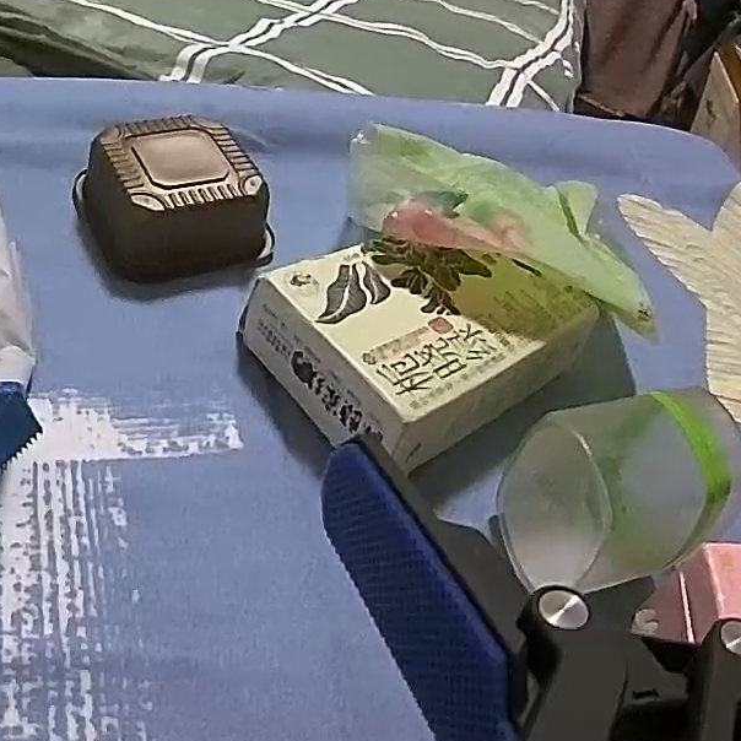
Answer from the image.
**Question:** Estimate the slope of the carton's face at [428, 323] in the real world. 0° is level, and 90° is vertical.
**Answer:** 1 degree.

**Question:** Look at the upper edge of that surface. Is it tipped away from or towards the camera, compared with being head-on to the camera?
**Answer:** Away from the camera.

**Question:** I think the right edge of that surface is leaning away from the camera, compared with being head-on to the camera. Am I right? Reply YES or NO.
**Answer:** YES

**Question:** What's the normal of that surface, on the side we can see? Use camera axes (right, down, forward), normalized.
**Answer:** [0.29, -0.70, -0.65]

